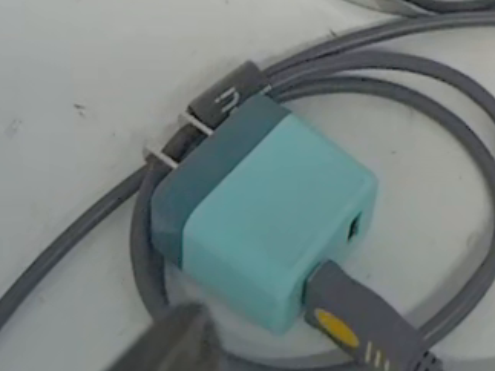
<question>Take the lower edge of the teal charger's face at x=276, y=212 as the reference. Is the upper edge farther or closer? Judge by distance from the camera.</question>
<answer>Farther.</answer>
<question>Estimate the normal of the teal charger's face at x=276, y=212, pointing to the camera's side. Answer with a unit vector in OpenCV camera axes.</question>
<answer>x=-0.04, y=-0.36, z=-0.93</answer>
